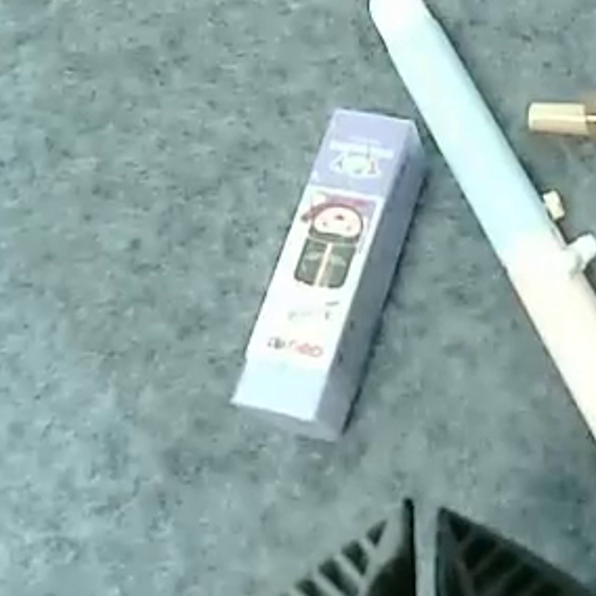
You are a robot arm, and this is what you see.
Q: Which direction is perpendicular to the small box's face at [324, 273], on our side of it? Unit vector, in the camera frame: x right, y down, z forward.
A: (-0.37, -0.33, -0.87)
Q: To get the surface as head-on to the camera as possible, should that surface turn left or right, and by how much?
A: turn it 22 degrees right
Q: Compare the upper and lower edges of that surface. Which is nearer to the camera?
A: the lower edge
